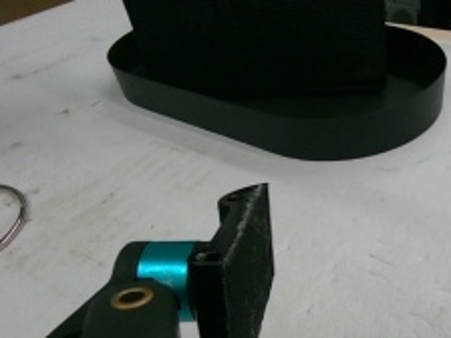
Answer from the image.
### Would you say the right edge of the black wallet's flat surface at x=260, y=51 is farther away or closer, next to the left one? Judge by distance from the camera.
Closer.

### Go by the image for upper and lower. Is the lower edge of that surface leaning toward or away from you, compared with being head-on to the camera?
Away from me.

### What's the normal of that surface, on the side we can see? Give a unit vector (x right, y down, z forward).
[-0.30, 0.46, -0.83]

